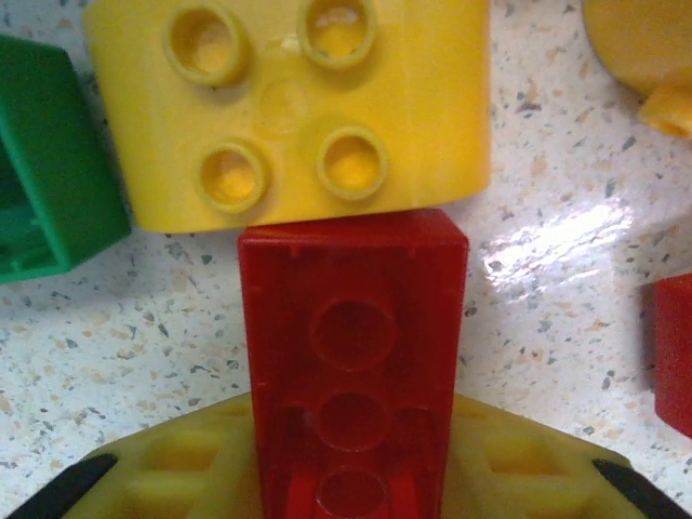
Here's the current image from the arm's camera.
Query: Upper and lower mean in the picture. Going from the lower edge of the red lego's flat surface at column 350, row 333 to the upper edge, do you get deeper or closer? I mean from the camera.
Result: Closer.
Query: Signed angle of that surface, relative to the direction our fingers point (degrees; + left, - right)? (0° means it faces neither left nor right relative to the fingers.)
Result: 0
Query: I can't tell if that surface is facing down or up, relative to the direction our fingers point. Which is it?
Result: Up.
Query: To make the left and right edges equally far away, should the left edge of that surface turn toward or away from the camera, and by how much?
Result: Turn it toward the camera by 1 deg.
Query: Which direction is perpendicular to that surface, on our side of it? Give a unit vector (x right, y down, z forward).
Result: x=-0.02, y=0.32, z=-0.95
